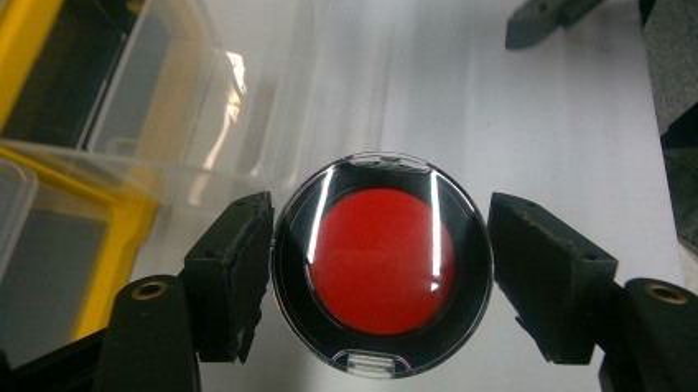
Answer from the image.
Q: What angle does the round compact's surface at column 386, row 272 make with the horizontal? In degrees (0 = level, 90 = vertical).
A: 2 degrees
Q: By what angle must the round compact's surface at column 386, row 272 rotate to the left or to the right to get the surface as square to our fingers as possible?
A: turn it right by 1 degree
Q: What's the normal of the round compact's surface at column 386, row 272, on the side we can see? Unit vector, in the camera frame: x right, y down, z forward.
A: x=-0.02, y=-0.26, z=-0.96
